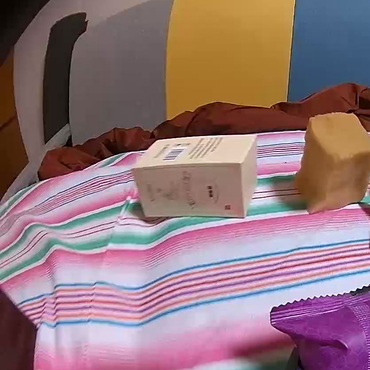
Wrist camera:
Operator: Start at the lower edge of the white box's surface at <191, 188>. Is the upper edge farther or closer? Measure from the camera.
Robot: closer
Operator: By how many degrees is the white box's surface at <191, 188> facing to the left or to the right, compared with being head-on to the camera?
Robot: left by 24 degrees
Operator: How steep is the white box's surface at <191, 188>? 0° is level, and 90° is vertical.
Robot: 90 degrees
